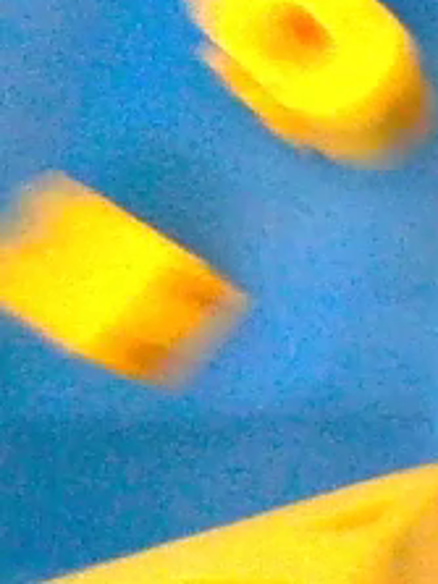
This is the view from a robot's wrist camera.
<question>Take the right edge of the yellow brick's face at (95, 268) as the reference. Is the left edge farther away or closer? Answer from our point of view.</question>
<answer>Farther away.</answer>
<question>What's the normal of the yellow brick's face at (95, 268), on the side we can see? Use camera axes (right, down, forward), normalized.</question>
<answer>[-0.27, -0.26, -0.93]</answer>
